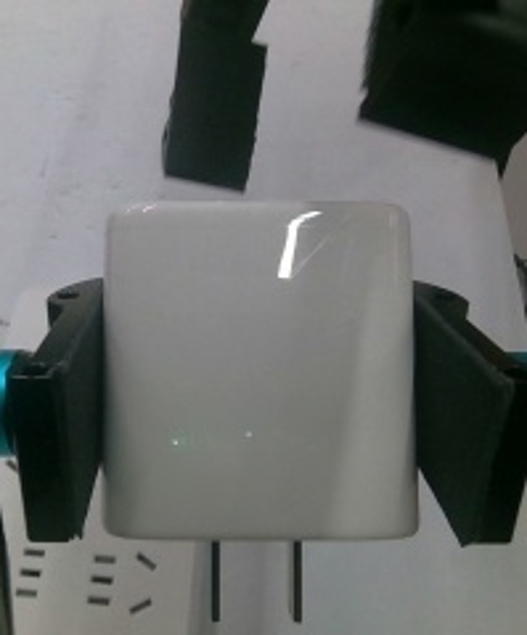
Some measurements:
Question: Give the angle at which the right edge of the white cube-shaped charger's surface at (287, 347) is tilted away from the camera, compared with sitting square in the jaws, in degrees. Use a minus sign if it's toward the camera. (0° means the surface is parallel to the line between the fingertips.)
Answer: -1

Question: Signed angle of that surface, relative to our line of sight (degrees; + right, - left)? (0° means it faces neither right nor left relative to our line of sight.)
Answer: 8

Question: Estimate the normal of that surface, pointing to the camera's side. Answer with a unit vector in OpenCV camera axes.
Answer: [0.10, -0.06, -0.99]

